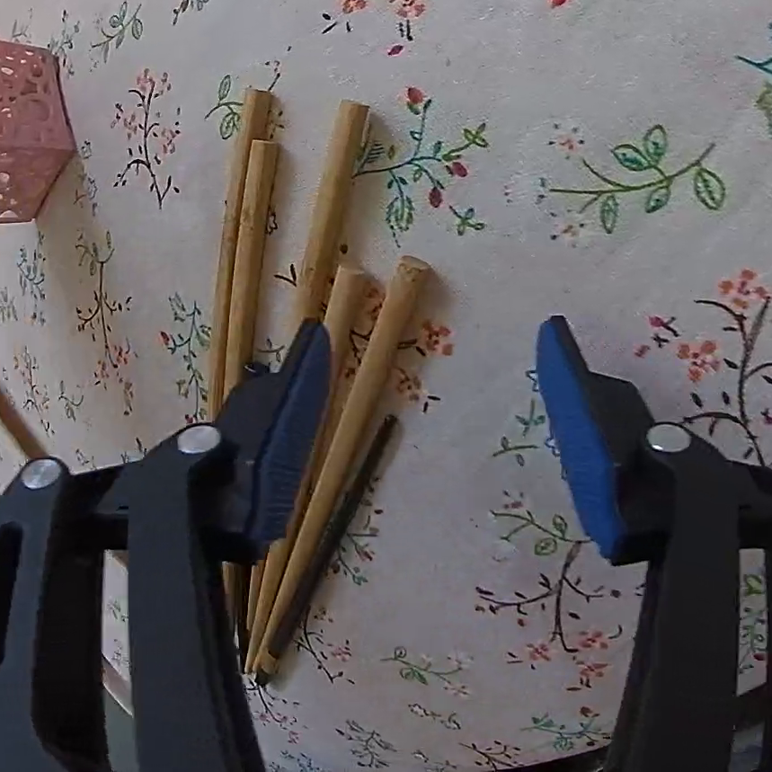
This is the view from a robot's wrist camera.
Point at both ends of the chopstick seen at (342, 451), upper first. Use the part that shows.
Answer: (417, 258) and (268, 638)
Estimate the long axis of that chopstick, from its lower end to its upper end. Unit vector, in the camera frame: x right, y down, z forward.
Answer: [0.33, -0.82, -0.47]
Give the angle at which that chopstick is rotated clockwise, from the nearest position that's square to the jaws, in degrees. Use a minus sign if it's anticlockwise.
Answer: 21
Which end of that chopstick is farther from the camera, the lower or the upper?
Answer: The lower end
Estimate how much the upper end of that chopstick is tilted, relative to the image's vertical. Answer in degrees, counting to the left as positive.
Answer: -21
